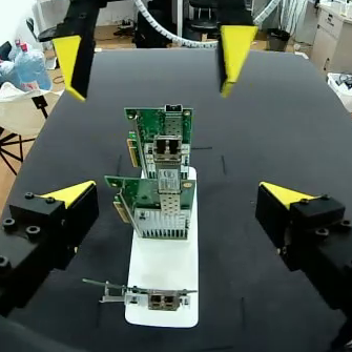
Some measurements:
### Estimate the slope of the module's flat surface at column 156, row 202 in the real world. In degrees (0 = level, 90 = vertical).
85°.

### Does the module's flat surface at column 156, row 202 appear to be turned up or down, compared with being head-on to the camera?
Down.

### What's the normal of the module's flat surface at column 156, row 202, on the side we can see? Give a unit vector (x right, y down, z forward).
[-0.01, 0.80, -0.60]

